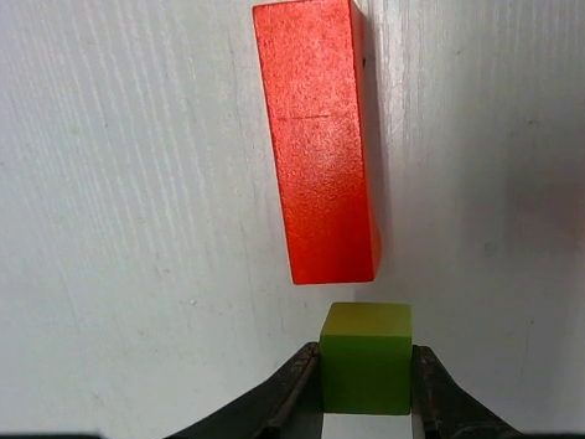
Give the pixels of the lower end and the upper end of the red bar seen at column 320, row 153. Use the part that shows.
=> column 337, row 284 and column 300, row 1
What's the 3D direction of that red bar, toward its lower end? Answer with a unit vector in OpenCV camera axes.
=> x=0.14, y=0.97, z=0.19
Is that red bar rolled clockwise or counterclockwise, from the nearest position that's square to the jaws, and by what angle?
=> Counterclockwise by 5 degrees
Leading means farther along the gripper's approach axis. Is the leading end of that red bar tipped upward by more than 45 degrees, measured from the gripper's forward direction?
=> Yes
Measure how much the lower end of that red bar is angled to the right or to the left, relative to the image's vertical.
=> To the right by 7 degrees
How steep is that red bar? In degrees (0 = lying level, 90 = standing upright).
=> 0 degrees
